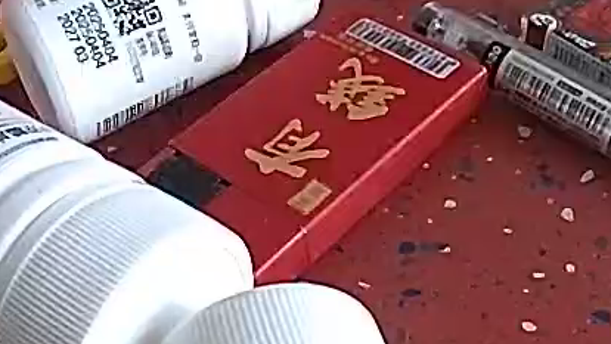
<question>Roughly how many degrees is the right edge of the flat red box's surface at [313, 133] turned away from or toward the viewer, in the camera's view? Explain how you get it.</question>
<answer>Normal (right, down, forward): (-0.07, -0.68, -0.73)
Result: 5 deg toward</answer>
